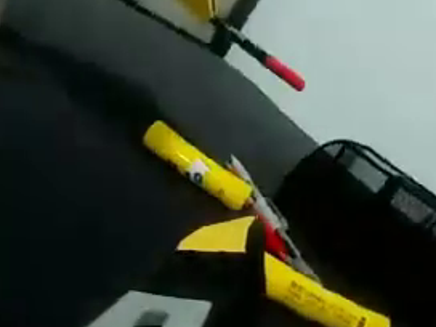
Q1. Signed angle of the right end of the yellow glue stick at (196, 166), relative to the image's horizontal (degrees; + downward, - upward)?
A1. 36

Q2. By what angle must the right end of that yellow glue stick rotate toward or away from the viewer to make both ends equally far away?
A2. Turn it away from the viewer by 7°

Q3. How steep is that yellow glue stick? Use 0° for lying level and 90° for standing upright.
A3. 0°

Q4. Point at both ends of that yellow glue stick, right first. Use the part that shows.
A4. (248, 201) and (147, 128)

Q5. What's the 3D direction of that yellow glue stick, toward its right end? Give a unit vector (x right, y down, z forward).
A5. [0.83, 0.55, -0.07]

